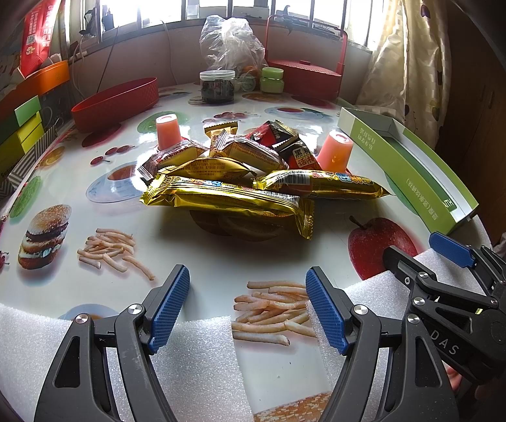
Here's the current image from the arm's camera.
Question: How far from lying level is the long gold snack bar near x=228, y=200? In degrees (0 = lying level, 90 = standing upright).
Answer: 1 degree

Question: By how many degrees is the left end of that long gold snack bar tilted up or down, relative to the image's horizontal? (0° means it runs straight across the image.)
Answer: 9 degrees up

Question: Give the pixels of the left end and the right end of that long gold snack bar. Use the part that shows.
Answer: x=142, y=187 and x=315, y=214

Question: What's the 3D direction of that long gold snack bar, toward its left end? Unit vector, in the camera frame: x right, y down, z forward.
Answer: x=-0.99, y=-0.16, z=0.04

